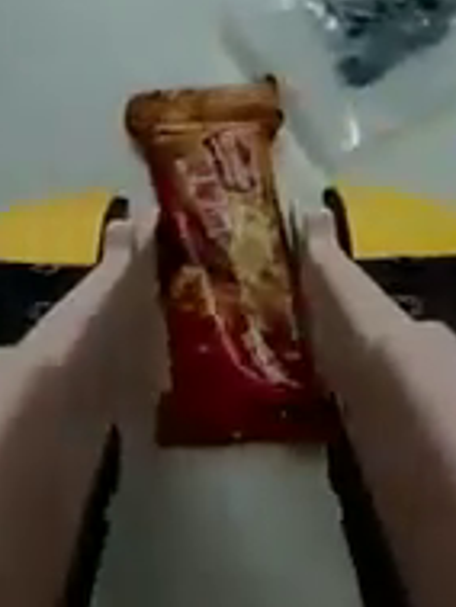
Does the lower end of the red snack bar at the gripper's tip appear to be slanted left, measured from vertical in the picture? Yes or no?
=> no
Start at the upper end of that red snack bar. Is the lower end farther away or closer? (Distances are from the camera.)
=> closer
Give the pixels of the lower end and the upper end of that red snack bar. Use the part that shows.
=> (251,449) and (199,87)
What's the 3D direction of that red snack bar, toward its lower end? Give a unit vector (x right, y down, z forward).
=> x=0.13, y=0.94, z=-0.30
